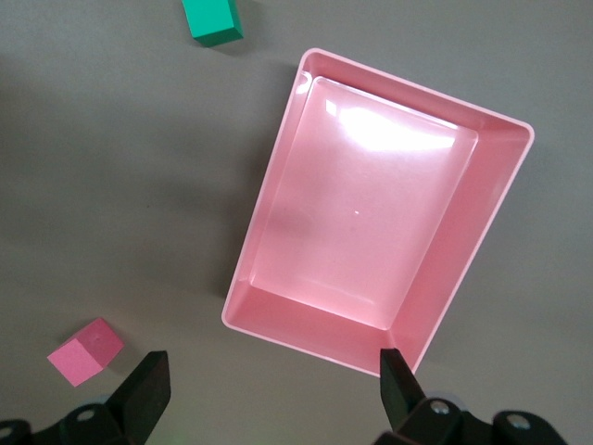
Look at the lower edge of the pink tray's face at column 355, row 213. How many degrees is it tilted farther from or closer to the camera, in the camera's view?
Farther by 14°.
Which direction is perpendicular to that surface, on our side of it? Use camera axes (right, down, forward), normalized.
(-0.08, 0.27, -0.96)
